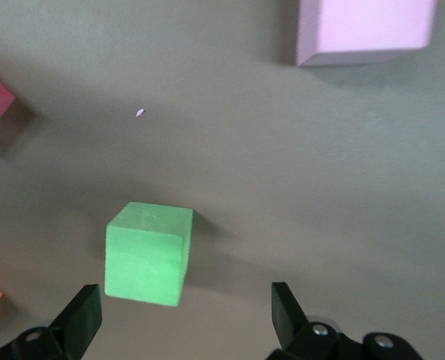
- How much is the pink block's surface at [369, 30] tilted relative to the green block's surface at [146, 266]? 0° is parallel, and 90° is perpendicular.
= 10°
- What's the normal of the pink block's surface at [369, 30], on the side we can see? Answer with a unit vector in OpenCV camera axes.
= x=-0.06, y=0.27, z=-0.96
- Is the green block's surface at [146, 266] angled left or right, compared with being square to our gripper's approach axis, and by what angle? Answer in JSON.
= {"direction": "left", "degrees": 5}
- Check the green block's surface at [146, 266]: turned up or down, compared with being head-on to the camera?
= Down
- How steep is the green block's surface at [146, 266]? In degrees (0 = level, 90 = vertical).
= 7°
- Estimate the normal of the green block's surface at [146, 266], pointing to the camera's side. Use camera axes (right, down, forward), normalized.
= x=-0.02, y=0.11, z=-0.99
